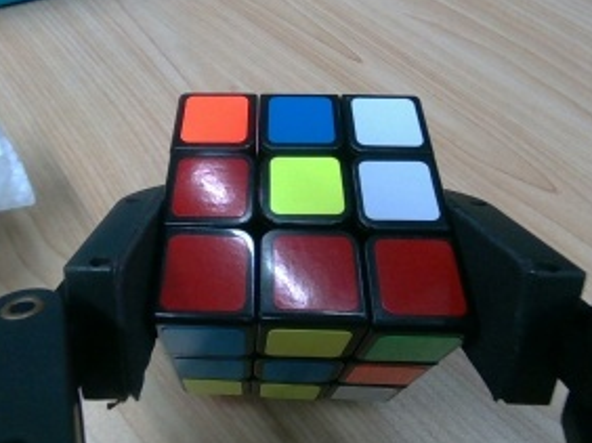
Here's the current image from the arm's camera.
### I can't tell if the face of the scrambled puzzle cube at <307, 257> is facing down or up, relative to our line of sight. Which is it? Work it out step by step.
Normal (right, down, forward): [0.10, -0.52, -0.85]
Result: up

